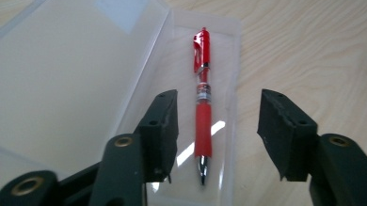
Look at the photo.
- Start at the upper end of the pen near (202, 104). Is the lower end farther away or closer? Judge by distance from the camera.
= closer
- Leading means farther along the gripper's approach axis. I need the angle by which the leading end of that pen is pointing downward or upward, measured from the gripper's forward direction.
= up by 38 degrees
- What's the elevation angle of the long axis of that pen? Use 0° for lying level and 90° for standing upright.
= 2 degrees
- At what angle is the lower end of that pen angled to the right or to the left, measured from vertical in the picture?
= right by 1 degree
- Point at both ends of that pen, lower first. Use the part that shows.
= (204, 184) and (201, 27)
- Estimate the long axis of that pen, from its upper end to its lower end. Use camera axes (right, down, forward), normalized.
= [-0.03, 0.85, -0.52]
